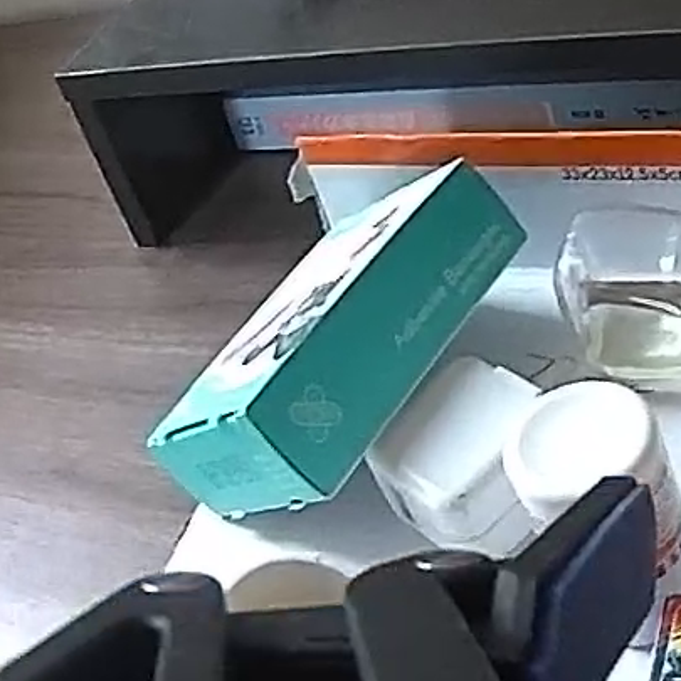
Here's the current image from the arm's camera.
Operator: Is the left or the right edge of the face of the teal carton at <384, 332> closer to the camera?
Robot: the left edge
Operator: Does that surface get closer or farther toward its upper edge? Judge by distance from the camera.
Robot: farther
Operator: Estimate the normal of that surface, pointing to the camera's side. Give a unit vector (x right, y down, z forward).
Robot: x=0.47, y=-0.18, z=-0.86
